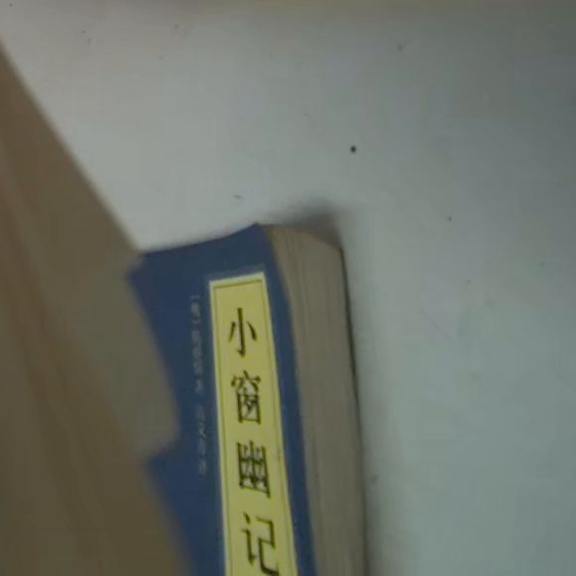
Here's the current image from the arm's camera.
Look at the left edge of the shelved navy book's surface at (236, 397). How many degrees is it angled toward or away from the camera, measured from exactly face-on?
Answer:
52° away
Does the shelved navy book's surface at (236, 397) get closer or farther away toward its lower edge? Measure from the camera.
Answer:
Closer
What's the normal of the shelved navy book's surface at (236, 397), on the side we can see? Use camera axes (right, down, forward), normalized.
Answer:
(-0.75, -0.16, -0.64)
